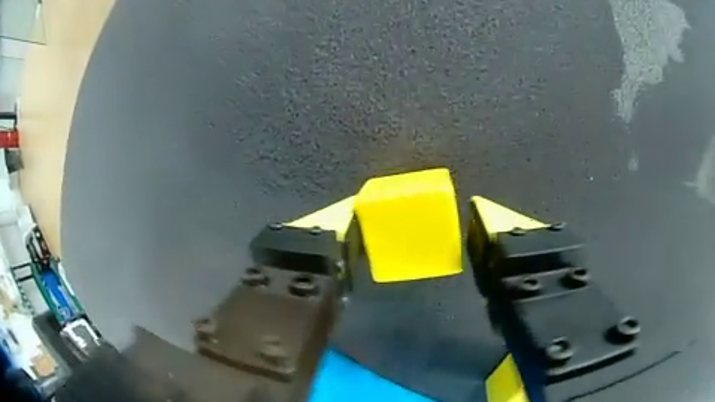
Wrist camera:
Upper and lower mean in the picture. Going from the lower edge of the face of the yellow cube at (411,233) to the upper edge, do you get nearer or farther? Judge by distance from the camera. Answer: nearer
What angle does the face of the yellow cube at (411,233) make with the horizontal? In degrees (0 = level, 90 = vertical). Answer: 2 deg
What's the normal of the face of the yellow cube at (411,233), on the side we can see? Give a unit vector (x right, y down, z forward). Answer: [-0.21, 0.31, -0.93]
